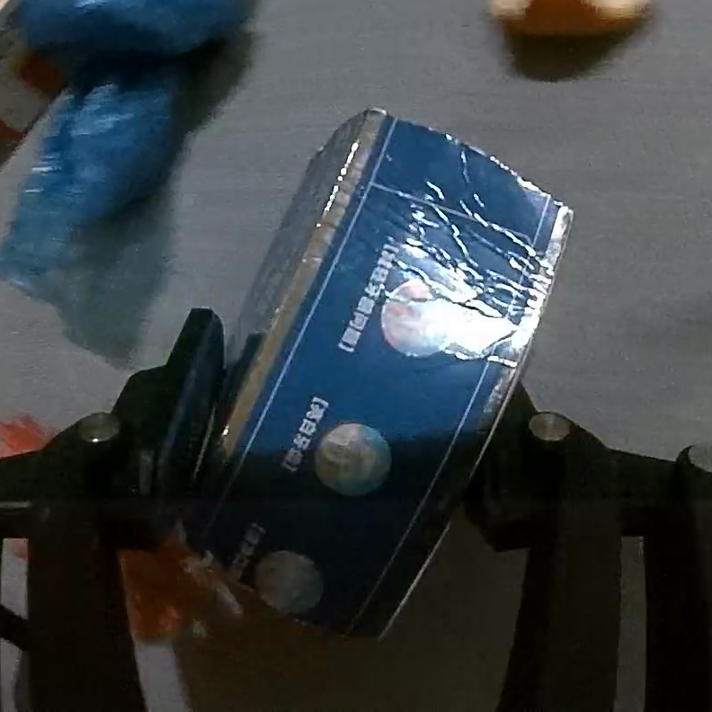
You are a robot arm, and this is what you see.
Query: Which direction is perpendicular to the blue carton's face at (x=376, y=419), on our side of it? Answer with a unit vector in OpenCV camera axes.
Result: [0.11, 0.07, -0.99]
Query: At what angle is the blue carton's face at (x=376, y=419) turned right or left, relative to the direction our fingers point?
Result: 2 degrees right
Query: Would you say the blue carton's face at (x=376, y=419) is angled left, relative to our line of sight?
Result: no
